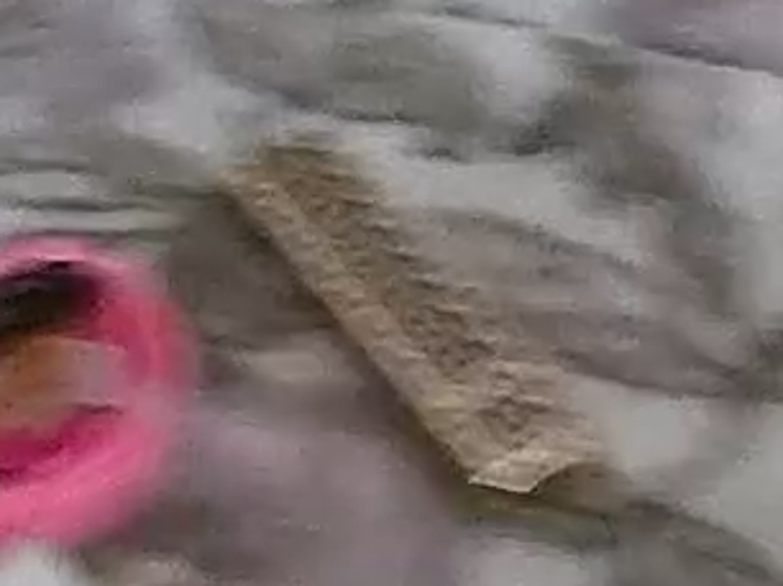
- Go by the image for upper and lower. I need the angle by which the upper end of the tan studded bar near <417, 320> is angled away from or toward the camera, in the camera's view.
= away by 29°
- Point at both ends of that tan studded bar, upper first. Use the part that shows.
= <260, 143> and <573, 499>
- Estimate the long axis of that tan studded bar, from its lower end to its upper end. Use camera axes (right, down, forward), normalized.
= x=-0.57, y=-0.65, z=0.49
